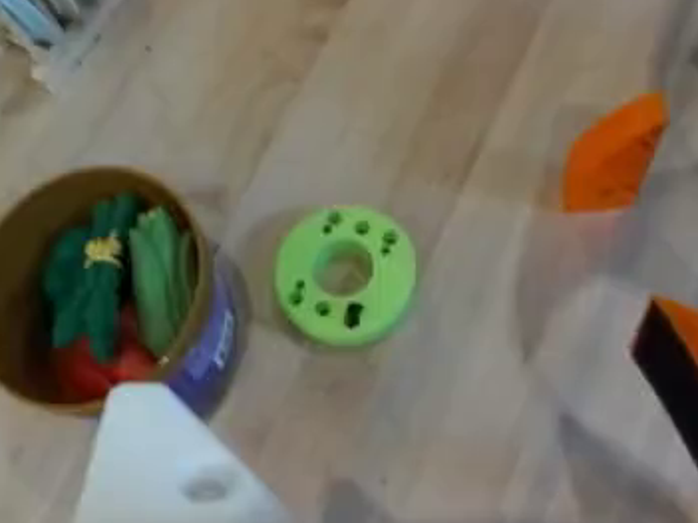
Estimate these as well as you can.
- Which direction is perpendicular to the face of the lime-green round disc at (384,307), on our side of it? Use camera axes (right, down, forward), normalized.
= [-0.13, -0.45, -0.88]
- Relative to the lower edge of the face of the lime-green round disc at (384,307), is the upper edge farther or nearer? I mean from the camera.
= farther
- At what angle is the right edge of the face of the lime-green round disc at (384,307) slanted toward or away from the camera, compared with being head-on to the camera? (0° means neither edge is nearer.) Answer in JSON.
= {"direction": "toward", "degrees": 5}
